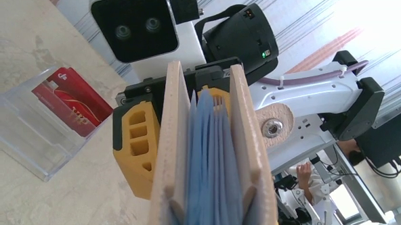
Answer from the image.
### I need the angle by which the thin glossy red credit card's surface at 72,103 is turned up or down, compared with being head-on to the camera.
Up by 2 degrees.

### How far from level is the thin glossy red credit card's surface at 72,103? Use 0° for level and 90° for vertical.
55 degrees.

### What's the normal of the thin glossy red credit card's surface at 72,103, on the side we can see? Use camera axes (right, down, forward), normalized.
[0.44, 0.00, -0.90]

